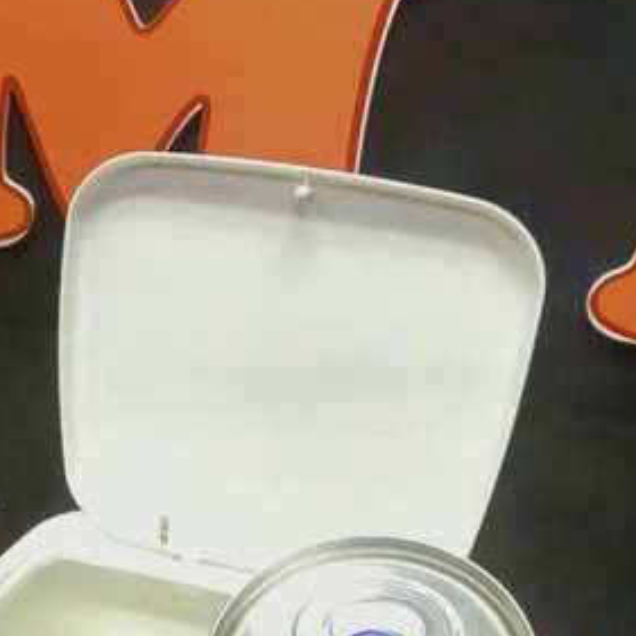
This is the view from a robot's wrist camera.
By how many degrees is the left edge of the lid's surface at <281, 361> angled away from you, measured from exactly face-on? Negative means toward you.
12
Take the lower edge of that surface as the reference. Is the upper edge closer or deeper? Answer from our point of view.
Closer
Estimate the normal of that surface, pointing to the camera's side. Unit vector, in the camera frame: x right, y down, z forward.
x=-0.15, y=0.22, z=-0.96
